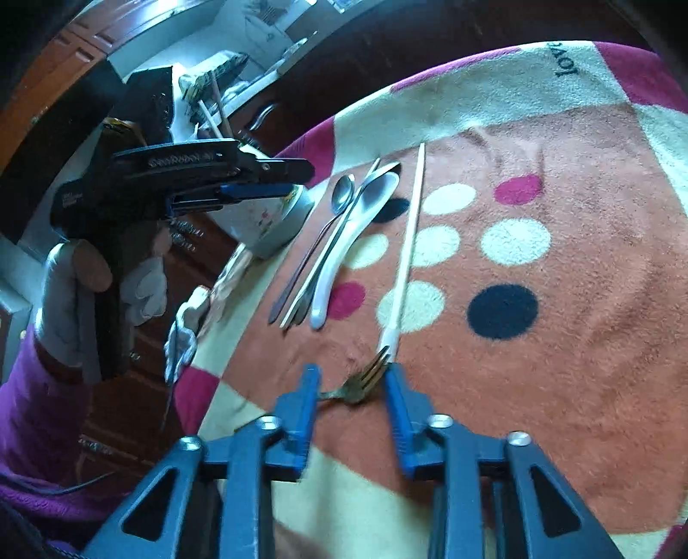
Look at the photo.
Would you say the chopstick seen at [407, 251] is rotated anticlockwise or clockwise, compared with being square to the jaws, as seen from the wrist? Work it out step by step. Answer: Ends: upper [423, 142]; lower [385, 360]
Axis, lower to upper (right, down, forward): [0.26, -0.85, 0.45]
Fingers: [0.01, -0.16, 0.99]
Result: Clockwise
